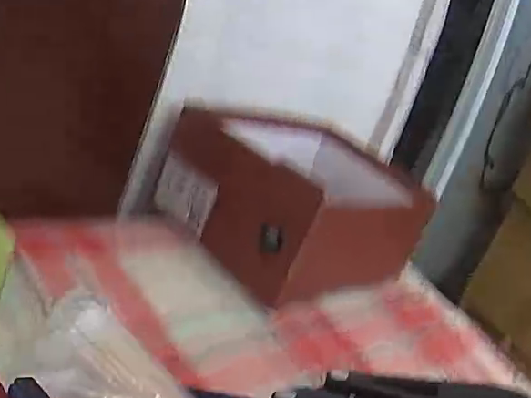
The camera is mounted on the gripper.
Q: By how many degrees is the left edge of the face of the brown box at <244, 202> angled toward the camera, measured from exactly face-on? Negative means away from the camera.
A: -37
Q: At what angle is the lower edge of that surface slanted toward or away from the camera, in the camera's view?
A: 1° away
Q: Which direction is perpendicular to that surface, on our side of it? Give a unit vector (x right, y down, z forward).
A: x=-0.57, y=0.02, z=-0.82
